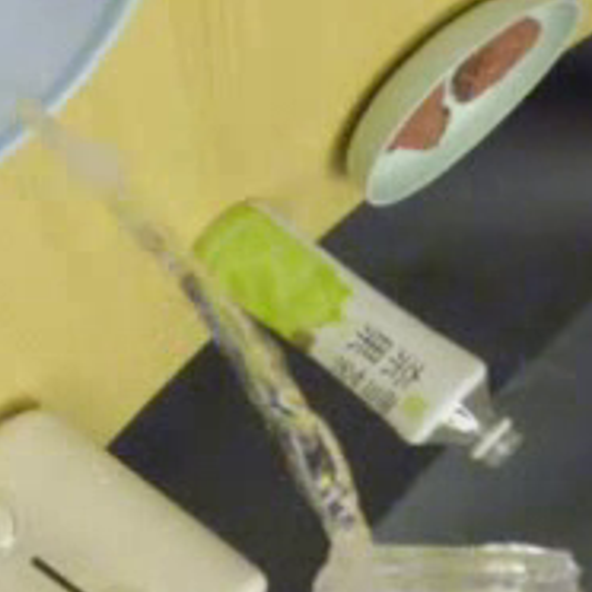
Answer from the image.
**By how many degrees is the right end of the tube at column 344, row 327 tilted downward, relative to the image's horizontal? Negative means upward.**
39

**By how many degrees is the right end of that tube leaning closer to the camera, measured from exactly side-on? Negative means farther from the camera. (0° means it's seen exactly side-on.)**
8

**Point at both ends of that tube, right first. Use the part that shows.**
column 473, row 435 and column 213, row 225

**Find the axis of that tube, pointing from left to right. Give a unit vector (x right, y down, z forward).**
(0.71, 0.68, -0.20)

